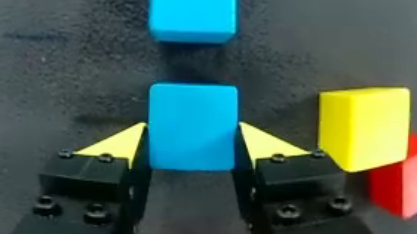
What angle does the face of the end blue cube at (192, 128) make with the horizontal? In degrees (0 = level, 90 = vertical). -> 2°.
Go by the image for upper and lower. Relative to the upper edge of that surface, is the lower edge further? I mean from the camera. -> Yes.
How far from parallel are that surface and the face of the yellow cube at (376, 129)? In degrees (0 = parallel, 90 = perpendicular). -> 3°.
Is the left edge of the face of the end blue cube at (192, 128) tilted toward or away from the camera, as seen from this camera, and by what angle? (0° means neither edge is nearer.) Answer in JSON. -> {"direction": "toward", "degrees": 2}
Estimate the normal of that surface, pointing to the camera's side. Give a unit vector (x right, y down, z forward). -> [0.09, 0.12, -0.99]
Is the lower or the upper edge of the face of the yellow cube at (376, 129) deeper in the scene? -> The lower edge.
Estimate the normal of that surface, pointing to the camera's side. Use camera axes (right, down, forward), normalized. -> [0.04, 0.10, -0.99]
